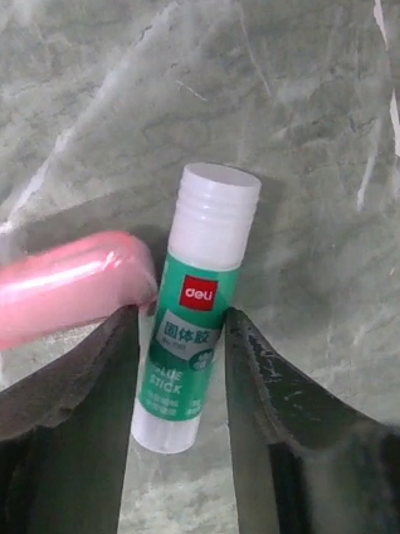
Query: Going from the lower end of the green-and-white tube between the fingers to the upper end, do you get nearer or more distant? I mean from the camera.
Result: Nearer.
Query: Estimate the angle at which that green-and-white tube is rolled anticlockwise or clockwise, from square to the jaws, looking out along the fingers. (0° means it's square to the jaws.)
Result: 13° clockwise.
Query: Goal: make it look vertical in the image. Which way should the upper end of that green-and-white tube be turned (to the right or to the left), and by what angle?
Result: Turn it 13° left.
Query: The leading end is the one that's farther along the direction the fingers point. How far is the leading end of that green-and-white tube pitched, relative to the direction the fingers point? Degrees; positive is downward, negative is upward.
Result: -60
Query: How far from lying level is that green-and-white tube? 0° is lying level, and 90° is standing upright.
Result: 1°.
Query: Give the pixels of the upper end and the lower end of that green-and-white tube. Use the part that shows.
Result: (224,166) and (158,452)
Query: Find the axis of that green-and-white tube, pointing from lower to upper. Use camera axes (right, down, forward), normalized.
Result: x=0.21, y=-0.90, z=-0.38
